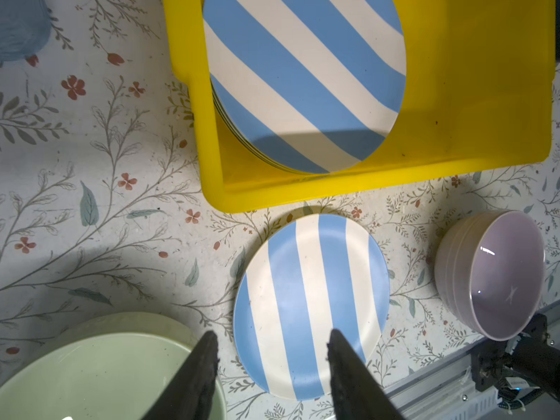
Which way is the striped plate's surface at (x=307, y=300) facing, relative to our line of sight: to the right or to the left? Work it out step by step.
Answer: Normal (right, down, forward): x=0.37, y=0.08, z=-0.93
Result: Right
